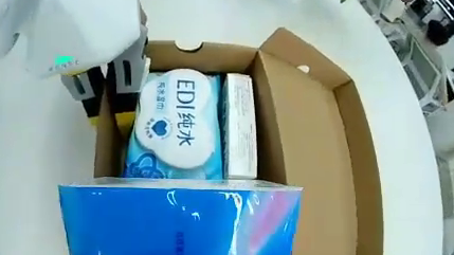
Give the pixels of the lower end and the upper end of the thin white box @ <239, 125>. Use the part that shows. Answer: <240, 178> and <236, 73>
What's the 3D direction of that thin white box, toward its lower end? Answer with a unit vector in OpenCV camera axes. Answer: x=-0.01, y=0.89, z=-0.45
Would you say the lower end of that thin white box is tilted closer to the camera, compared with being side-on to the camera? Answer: yes
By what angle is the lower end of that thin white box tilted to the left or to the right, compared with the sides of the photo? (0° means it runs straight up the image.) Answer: 2 degrees right
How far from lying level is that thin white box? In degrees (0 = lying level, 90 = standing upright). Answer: 0 degrees
